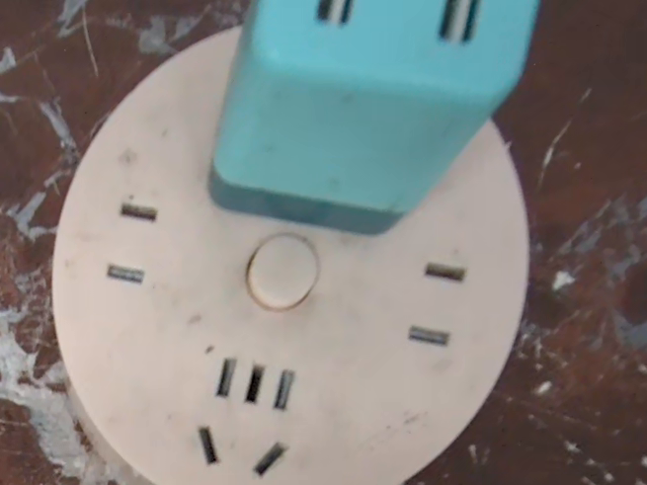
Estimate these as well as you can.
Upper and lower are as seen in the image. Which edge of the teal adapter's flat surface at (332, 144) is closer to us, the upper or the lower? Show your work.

Normal (right, down, forward): (-0.15, 0.88, -0.44)
Result: Upper

